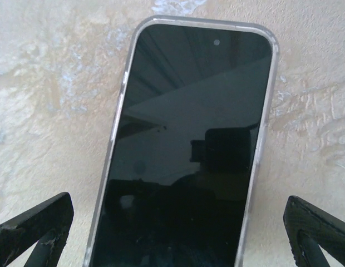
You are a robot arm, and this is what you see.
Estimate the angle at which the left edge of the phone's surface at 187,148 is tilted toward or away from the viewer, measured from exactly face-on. 7° away
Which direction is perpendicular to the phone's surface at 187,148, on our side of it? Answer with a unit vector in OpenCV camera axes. [-0.19, -0.07, -0.98]
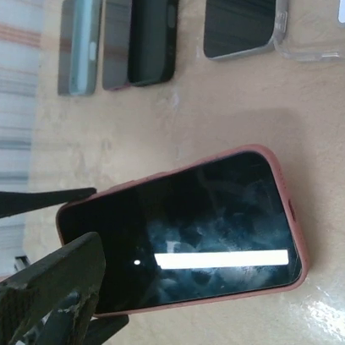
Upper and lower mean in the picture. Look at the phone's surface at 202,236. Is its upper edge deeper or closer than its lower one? closer
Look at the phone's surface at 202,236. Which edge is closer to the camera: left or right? right
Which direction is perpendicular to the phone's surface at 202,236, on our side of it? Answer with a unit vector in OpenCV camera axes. [-0.49, 0.16, -0.86]
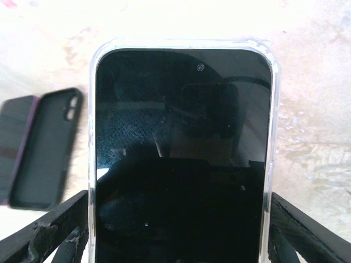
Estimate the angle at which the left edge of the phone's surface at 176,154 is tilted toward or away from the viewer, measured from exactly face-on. 3° away
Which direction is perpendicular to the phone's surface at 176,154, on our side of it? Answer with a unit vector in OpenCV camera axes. [-0.05, 0.04, -1.00]
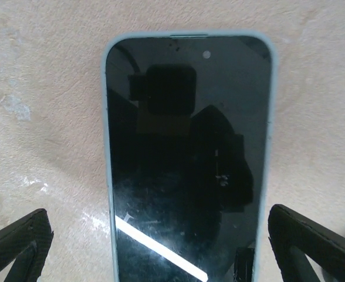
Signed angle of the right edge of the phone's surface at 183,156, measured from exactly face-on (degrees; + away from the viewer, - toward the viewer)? 6
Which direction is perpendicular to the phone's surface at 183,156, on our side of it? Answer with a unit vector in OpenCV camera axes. [0.06, 0.20, -0.98]
